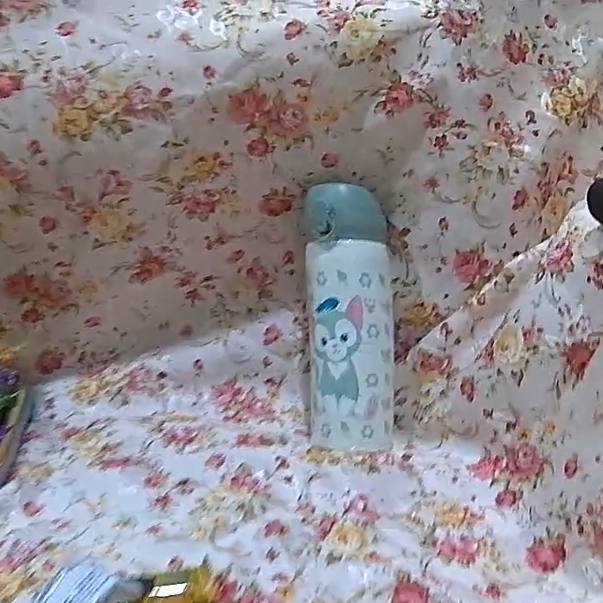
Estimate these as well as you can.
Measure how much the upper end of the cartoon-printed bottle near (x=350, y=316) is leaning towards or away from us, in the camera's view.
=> 0 degrees
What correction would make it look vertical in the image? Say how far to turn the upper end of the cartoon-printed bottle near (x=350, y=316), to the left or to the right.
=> turn it right by 4 degrees
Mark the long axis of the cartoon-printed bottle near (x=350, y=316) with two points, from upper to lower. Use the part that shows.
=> (x=337, y=182) and (x=354, y=451)
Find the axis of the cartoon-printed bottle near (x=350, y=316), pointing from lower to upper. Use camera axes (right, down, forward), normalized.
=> (-0.04, -1.00, 0.03)
